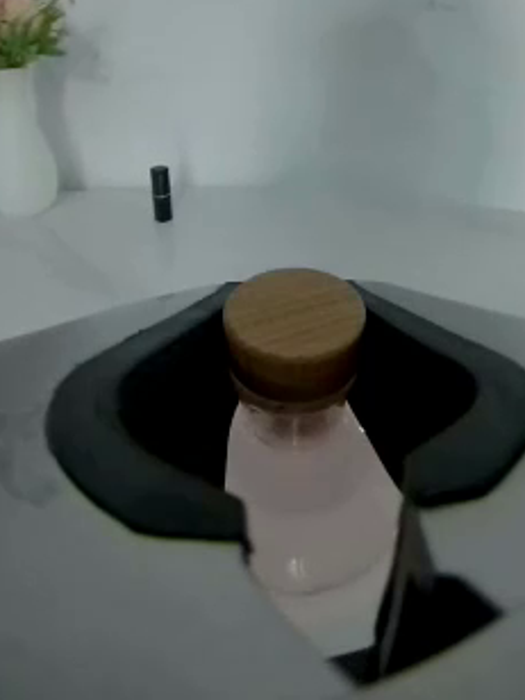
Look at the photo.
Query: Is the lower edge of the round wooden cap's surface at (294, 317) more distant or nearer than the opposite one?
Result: Nearer
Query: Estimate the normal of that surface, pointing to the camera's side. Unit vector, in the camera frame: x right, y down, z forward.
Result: (0.02, -0.51, -0.86)
